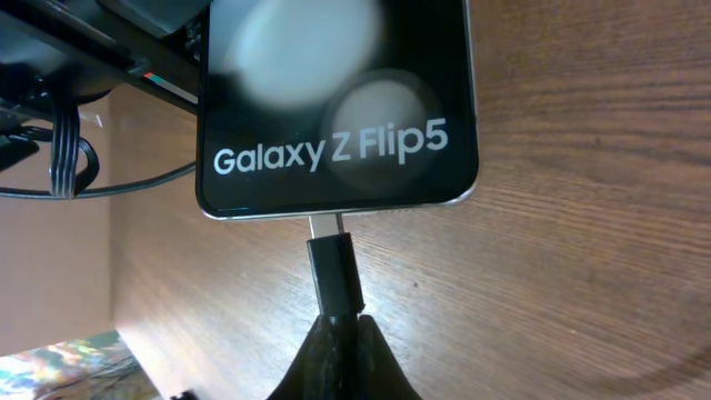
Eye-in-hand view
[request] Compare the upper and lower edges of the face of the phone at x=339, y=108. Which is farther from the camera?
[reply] upper
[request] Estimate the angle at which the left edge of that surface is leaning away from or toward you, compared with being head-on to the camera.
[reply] 22 degrees away
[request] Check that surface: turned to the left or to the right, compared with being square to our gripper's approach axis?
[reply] left
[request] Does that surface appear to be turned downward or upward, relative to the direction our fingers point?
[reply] up
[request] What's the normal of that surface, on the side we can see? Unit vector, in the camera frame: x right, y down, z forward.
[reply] [-0.30, -0.13, -0.94]
